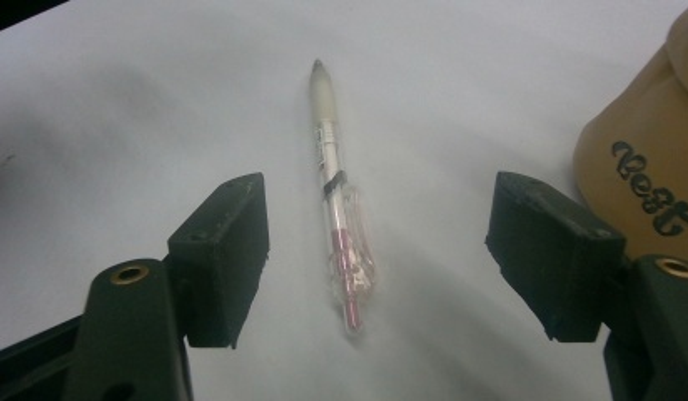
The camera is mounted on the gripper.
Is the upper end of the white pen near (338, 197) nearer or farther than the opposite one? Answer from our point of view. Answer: Farther
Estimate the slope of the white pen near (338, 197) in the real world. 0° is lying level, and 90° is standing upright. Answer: 2°
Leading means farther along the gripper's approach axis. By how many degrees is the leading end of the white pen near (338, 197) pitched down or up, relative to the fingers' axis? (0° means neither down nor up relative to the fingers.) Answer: Up by 39°
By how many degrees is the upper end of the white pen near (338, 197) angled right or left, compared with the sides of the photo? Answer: Left by 10°
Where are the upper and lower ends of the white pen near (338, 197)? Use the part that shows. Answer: (315, 61) and (361, 332)
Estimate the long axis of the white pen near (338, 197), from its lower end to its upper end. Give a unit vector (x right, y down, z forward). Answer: (-0.15, -0.83, 0.54)
